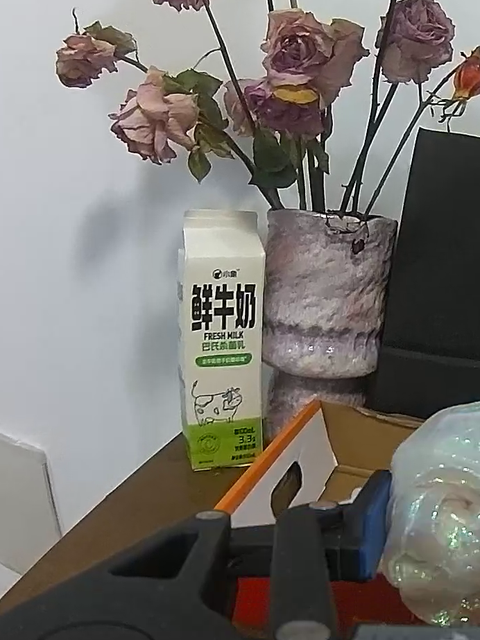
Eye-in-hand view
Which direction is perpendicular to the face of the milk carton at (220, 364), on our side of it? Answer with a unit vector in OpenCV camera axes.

x=0.19, y=0.21, z=-0.96

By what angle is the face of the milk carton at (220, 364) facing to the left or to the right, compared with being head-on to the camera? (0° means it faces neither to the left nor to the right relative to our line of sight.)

10 deg to the right

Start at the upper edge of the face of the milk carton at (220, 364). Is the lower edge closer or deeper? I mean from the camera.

deeper

